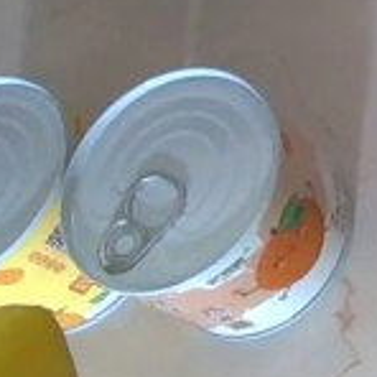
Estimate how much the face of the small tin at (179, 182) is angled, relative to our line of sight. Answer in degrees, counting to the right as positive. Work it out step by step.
Normal (right, down, forward): x=-0.50, y=-0.34, z=-0.80
Result: -32

